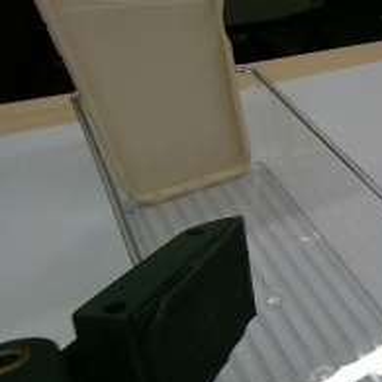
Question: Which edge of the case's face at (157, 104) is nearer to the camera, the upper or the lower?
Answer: Upper

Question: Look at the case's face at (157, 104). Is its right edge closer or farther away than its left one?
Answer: Farther away

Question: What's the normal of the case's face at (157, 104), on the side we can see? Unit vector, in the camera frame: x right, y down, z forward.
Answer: (0.28, 0.48, -0.83)

